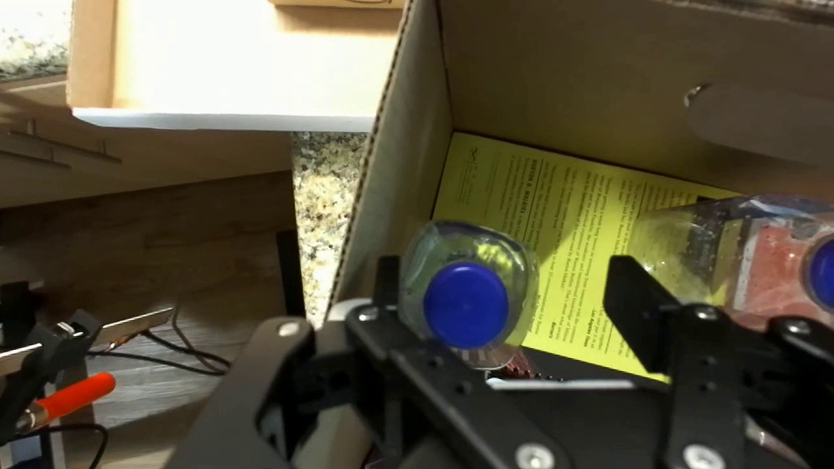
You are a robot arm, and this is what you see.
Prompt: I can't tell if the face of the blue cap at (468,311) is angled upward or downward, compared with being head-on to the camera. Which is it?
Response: down

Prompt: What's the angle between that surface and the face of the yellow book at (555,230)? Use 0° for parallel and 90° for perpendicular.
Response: 7°

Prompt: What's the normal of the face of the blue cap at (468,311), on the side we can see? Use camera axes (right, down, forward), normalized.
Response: [-0.05, 0.07, -1.00]

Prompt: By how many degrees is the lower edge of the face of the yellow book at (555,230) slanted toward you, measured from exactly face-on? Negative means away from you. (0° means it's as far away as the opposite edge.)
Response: 2

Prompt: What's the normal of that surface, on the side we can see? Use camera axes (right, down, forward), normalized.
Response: [-0.10, -0.03, -0.99]

